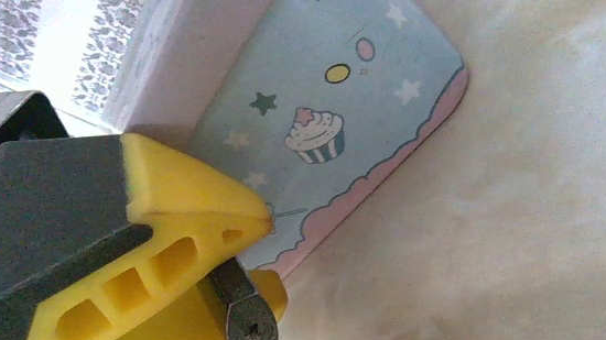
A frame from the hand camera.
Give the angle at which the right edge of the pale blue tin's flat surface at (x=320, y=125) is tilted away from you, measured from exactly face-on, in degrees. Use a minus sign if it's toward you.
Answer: 13
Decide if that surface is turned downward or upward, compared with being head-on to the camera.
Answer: Down.
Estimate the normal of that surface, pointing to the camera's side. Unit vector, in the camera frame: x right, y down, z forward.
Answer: [0.17, 0.57, -0.80]
